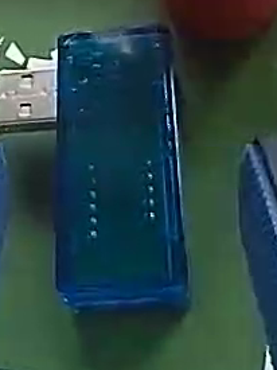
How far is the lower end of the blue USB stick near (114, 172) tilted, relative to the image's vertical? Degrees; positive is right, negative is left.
4
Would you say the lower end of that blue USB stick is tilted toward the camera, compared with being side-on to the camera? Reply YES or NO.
YES
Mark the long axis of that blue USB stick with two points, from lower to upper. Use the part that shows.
(124, 316) and (104, 27)
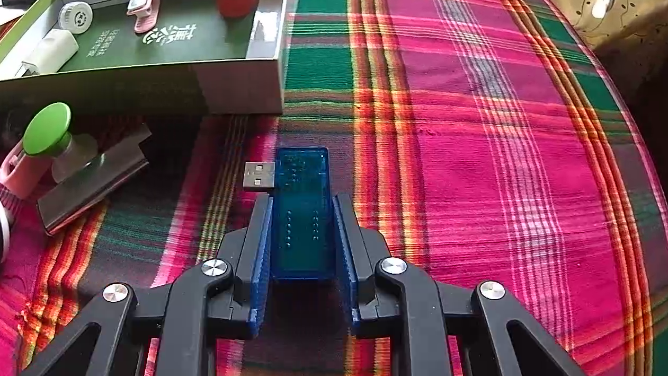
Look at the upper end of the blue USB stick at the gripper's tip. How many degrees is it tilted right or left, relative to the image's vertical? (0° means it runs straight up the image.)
left by 4 degrees
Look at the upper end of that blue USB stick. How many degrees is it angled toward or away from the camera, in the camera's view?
away by 11 degrees
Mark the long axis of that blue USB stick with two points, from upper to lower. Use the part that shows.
(298, 146) and (307, 282)
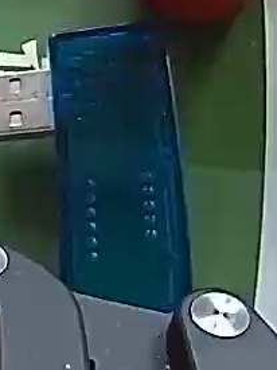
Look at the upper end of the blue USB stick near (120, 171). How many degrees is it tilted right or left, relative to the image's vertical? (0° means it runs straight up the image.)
left by 2 degrees
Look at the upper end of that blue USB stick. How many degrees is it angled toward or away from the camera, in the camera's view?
away by 19 degrees
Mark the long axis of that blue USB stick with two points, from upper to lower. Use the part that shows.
(109, 22) and (122, 319)
